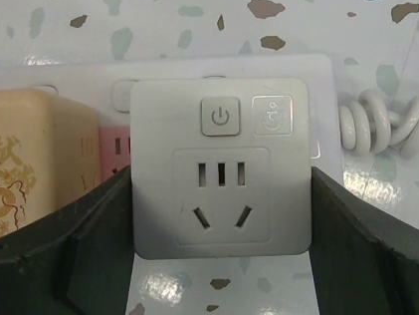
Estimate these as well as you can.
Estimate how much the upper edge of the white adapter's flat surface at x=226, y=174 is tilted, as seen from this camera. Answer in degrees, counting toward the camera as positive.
7
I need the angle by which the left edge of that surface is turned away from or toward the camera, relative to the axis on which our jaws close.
1° toward
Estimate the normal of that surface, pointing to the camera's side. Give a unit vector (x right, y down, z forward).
(-0.02, 0.07, -1.00)
